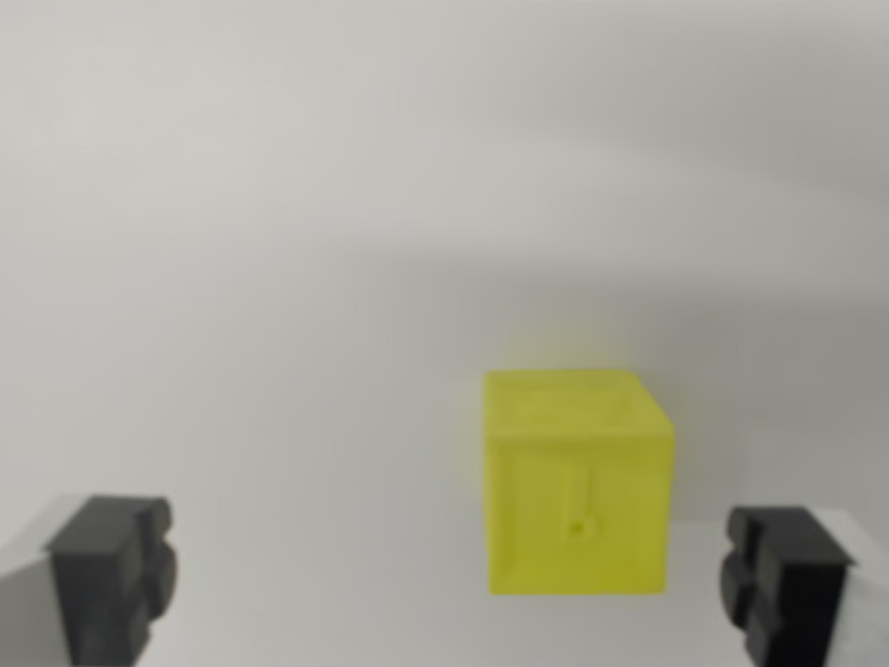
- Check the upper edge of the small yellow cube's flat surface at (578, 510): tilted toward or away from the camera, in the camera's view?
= toward the camera
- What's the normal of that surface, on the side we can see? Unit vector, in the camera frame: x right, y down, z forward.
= (0.02, 0.30, -0.95)
